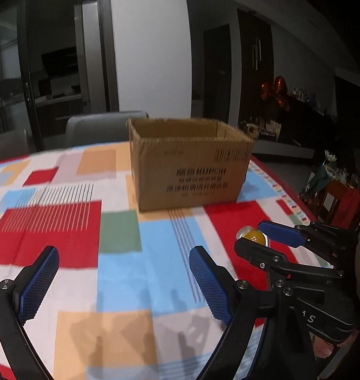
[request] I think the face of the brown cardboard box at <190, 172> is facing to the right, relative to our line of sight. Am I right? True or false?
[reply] true
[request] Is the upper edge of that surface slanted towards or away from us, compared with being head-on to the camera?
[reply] towards
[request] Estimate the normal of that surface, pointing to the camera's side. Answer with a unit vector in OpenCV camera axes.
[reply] (0.29, 0.59, -0.75)
